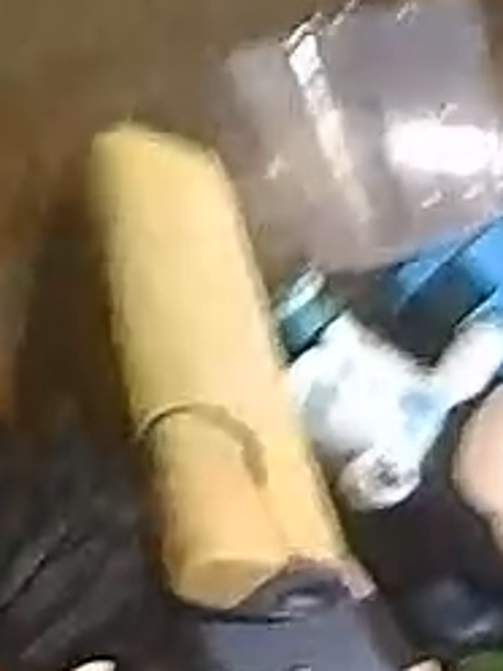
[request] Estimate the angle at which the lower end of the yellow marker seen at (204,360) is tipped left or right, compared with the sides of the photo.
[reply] 13° right
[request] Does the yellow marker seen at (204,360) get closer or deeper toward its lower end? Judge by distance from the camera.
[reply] closer
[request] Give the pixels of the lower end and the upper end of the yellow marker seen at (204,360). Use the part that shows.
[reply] (263,601) and (148,118)
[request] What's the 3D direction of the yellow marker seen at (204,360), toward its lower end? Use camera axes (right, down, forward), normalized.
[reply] x=0.18, y=0.68, z=-0.71
